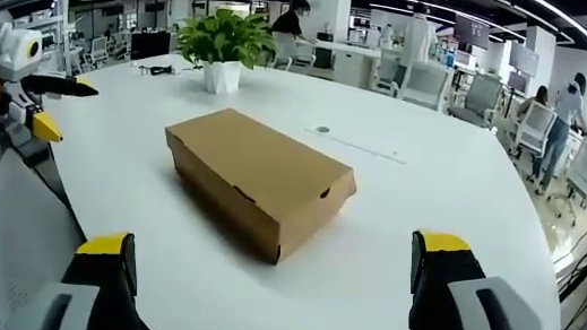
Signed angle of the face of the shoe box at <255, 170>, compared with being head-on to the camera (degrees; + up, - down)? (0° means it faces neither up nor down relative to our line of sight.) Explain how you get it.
Normal (right, down, forward): [0.10, -0.82, -0.56]
Result: 54
